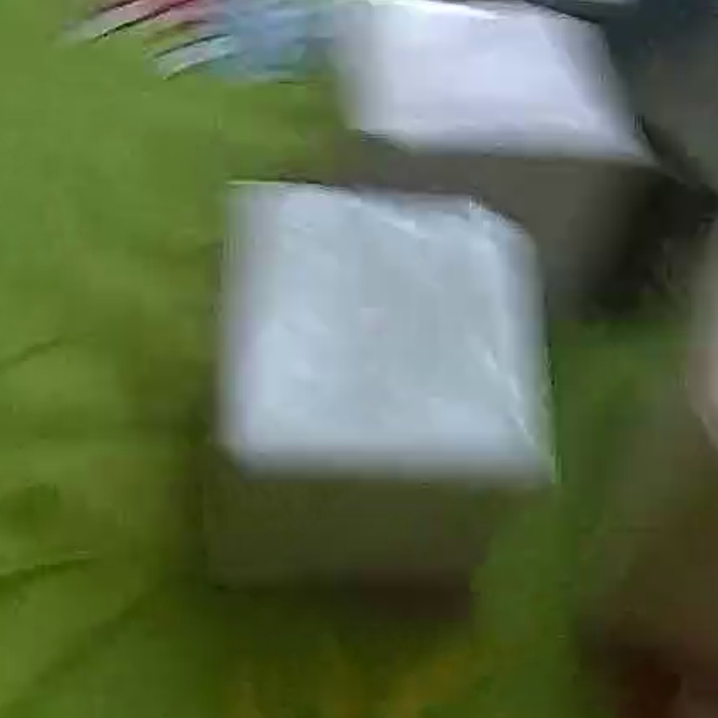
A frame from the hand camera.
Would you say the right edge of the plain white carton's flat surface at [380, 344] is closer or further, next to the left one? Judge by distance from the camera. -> further
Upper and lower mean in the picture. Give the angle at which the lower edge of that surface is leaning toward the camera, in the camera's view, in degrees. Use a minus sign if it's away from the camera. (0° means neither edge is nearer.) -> 37
